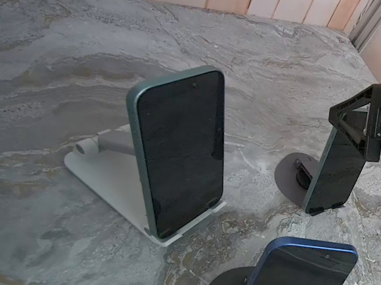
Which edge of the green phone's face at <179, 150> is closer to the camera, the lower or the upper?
upper

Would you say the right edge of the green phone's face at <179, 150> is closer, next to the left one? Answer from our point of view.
nope

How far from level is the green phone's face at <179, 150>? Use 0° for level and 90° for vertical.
69 degrees

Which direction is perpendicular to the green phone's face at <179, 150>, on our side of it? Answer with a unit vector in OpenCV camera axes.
[0.65, 0.46, -0.61]

